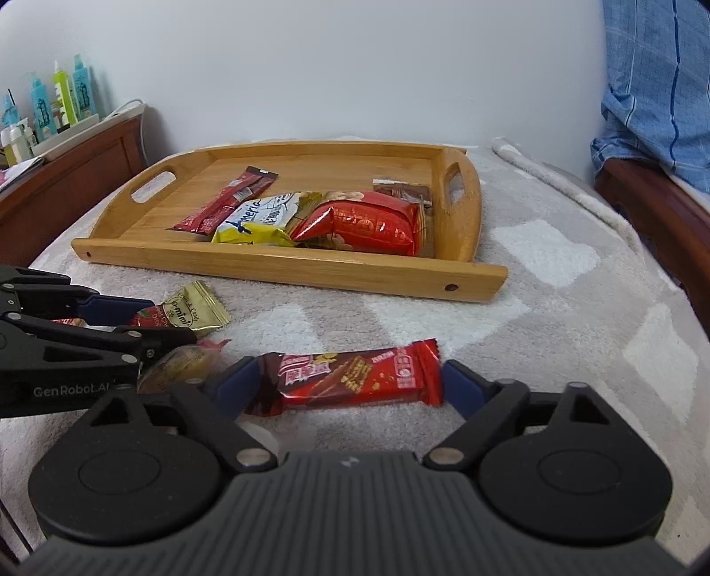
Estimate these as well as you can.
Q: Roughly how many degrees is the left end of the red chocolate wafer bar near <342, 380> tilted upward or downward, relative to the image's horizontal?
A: 4 deg downward
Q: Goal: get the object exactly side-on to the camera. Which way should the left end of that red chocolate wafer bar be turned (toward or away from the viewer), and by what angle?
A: turn it 3 deg toward the viewer
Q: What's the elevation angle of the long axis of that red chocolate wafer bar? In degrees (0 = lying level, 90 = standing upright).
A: 2 deg
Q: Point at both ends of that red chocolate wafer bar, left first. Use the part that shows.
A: <244, 384> and <440, 371>
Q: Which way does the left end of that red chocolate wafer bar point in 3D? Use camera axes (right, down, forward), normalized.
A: [-1.00, 0.08, -0.01]
